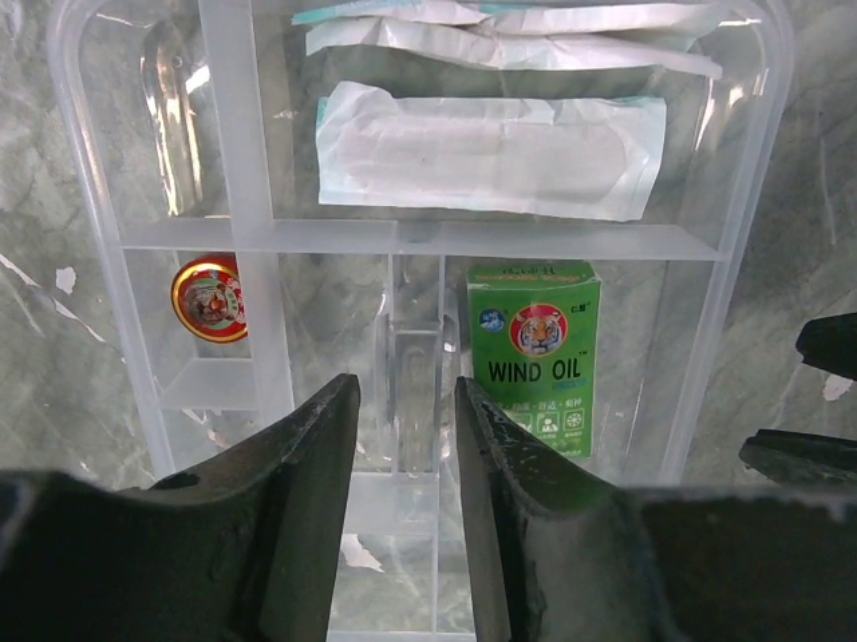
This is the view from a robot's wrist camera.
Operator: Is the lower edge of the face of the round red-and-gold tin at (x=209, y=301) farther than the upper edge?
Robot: Yes.
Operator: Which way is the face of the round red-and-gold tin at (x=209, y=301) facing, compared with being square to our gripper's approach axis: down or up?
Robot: Up.
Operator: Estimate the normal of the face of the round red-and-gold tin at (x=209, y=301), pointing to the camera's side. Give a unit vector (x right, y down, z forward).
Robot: [0.04, 0.35, -0.93]
